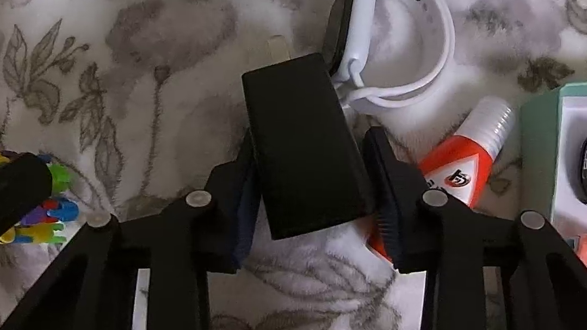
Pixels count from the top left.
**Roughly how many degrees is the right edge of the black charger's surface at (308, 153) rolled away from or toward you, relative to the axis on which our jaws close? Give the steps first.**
Normal (right, down, forward): [-0.10, -0.17, -0.98]
Line between the fingertips: [1.00, 0.01, -0.05]
Result: 3° toward

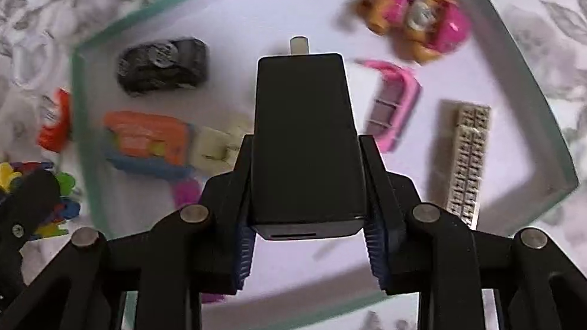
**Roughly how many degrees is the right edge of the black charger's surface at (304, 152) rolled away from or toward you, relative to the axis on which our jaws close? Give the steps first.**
Normal (right, down, forward): [-0.05, -0.30, -0.95]
Line between the fingertips: [1.00, 0.01, -0.03]
Result: 2° toward

